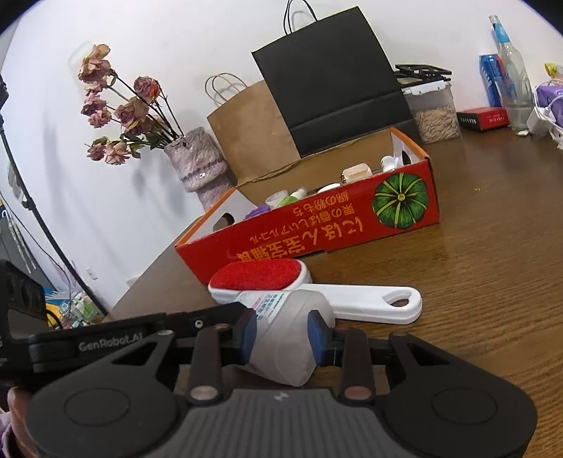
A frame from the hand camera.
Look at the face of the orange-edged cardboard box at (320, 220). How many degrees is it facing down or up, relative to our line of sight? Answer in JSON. {"direction": "down", "degrees": 29}
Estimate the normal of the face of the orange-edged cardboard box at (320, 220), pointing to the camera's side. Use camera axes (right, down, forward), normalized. (-0.21, 0.52, -0.83)
